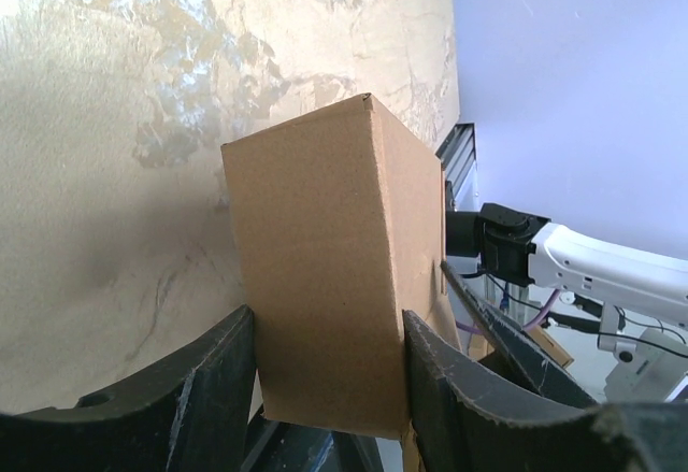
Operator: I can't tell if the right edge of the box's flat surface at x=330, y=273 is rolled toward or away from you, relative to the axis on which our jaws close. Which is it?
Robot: toward me
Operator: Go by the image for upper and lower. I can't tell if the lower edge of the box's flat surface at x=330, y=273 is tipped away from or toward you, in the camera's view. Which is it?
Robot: away from me
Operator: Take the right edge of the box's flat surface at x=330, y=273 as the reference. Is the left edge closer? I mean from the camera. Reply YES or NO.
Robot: NO
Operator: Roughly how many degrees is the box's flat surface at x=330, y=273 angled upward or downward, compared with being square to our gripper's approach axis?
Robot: 39° upward
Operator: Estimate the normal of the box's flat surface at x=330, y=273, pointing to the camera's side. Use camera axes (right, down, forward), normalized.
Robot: x=-0.35, y=0.12, z=-0.93
